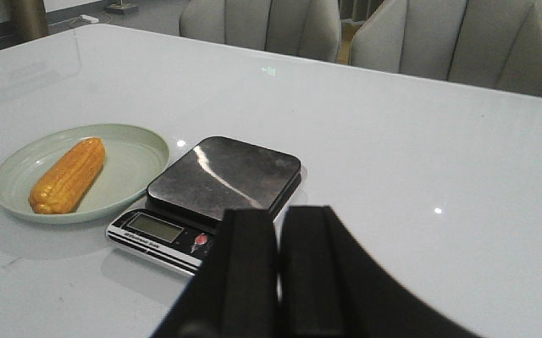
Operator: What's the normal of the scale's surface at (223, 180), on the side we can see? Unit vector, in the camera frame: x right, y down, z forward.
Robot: (0.03, -0.82, -0.57)
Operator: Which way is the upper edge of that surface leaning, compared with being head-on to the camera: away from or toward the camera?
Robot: away from the camera
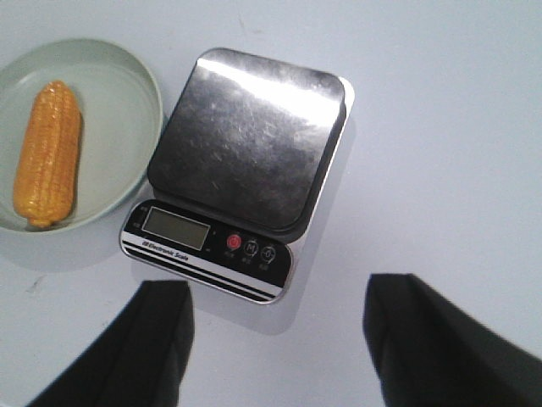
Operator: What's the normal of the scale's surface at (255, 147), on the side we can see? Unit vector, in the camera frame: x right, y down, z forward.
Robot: (-0.12, -0.31, -0.94)
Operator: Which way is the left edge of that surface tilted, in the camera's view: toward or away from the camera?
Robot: away from the camera
